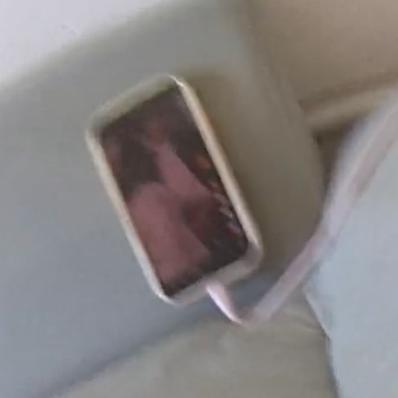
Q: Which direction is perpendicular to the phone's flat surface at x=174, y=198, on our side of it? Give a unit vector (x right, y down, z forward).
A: [-0.26, -0.10, -0.96]
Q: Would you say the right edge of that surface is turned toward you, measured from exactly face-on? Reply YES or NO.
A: YES
